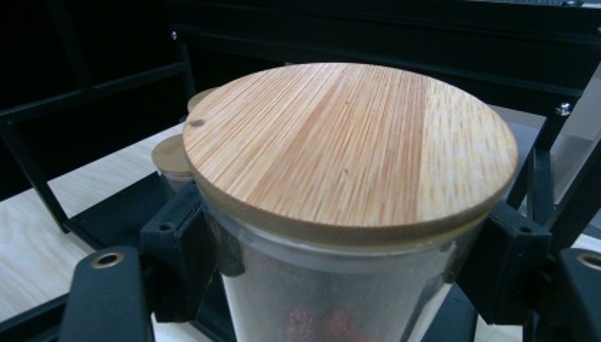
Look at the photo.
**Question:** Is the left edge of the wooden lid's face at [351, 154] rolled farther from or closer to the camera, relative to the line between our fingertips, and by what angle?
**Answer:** 1 degree farther

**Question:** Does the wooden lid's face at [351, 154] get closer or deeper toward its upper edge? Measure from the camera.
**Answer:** deeper

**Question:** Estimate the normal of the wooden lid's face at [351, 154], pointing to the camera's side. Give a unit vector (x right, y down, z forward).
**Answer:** x=0.00, y=-0.78, z=-0.63

